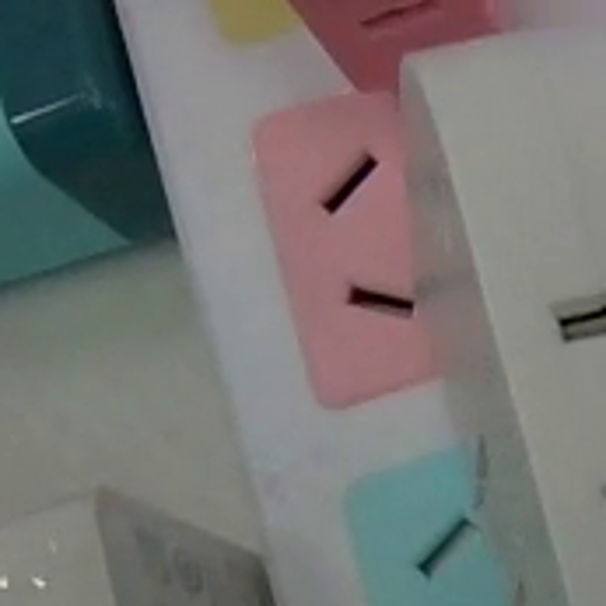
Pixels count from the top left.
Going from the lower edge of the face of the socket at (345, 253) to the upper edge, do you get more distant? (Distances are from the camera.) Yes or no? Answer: yes
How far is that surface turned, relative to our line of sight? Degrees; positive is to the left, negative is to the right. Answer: 23
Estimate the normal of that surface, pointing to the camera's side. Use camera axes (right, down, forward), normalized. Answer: x=-0.39, y=-0.30, z=-0.87
